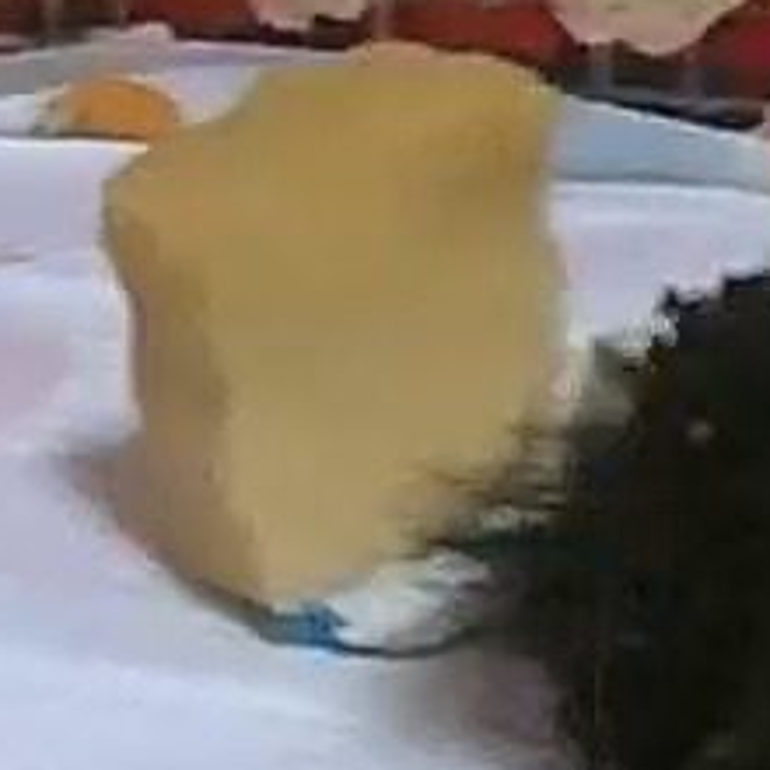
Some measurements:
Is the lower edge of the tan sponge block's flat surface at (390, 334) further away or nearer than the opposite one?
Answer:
Further away
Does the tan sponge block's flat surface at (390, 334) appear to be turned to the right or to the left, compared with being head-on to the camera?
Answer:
Right
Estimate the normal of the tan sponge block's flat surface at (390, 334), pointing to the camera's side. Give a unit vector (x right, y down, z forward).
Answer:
x=0.37, y=0.32, z=-0.87
